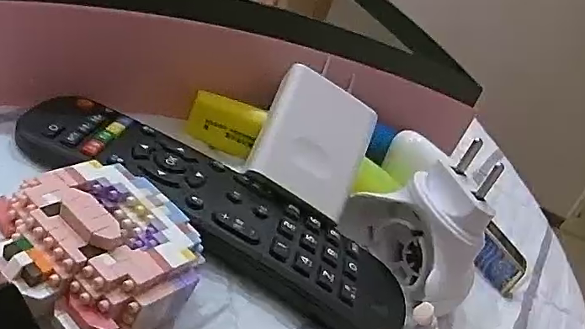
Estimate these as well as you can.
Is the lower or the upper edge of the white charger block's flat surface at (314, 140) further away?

Upper

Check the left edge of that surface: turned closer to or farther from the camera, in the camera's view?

Closer

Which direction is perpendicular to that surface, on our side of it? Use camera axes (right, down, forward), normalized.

x=0.32, y=-0.22, z=-0.92

